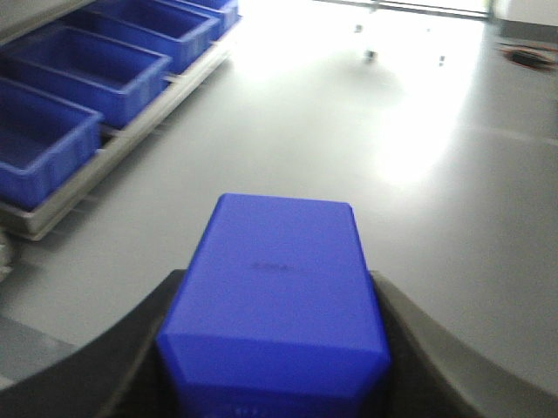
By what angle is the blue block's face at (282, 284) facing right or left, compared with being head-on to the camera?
7 deg right

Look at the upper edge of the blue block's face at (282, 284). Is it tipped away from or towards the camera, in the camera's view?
Away from the camera

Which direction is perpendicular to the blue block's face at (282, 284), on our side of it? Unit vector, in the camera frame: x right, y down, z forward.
(0.07, -0.86, -0.51)

